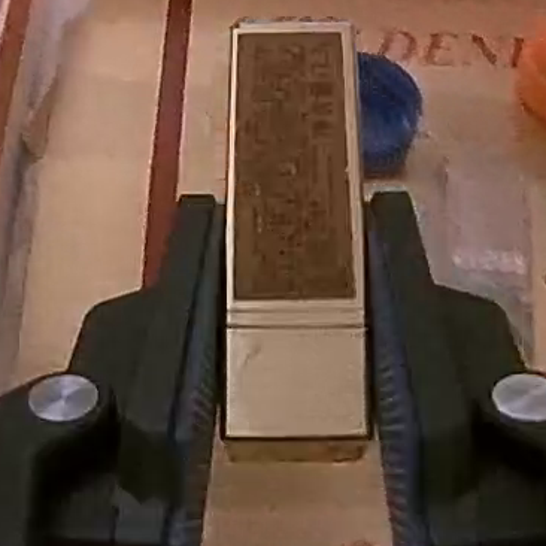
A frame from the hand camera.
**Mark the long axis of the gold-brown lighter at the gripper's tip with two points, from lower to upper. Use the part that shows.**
(302,461) and (298,19)

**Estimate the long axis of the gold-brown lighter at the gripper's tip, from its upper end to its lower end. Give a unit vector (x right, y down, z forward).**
[-0.01, 0.90, -0.44]

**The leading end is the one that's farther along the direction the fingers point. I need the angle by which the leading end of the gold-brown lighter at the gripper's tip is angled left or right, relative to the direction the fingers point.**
0 deg

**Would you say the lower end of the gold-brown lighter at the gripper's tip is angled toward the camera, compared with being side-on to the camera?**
yep

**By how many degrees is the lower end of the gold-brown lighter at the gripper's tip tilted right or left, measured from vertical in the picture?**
0 deg

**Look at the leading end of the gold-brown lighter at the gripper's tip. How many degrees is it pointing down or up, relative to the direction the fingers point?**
31 deg up

